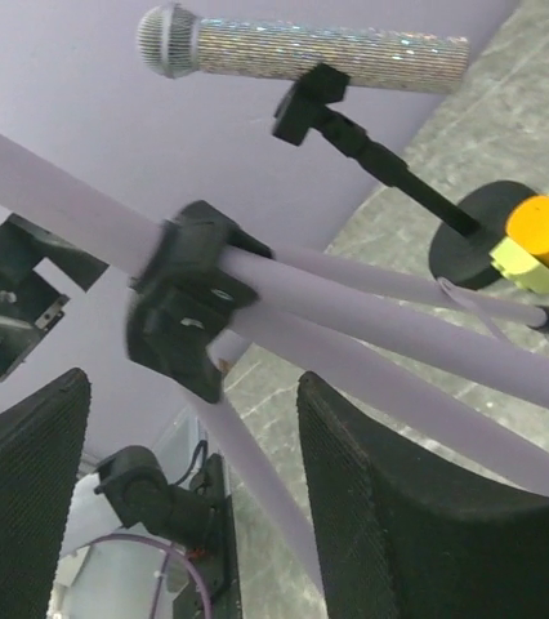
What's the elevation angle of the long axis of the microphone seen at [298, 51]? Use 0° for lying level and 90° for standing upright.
57 deg
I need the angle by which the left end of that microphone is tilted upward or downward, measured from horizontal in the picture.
up by 5 deg
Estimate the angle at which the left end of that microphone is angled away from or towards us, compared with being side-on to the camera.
away by 3 deg
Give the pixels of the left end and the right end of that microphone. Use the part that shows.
[137, 39] and [467, 65]
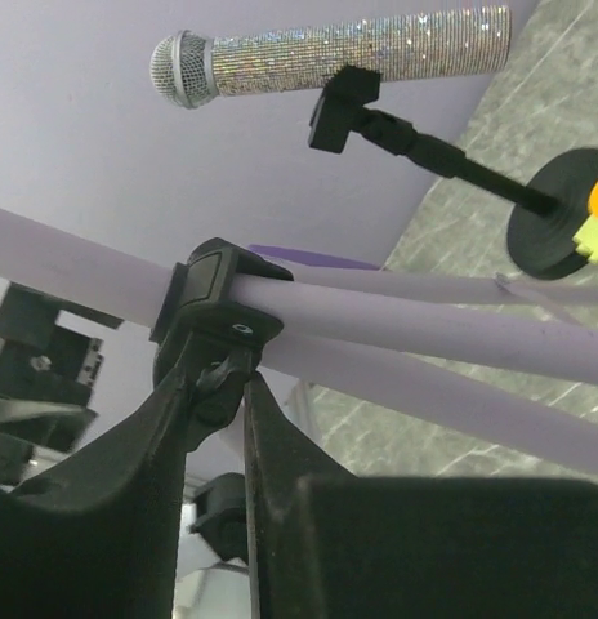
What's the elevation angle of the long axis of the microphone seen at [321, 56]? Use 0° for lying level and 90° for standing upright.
58 deg
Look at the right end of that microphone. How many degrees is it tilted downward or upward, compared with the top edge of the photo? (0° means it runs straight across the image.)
up by 6 deg
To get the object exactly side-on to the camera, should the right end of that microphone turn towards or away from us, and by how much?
turn it away from us by 6 deg
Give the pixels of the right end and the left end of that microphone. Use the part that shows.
[510, 38] and [150, 74]
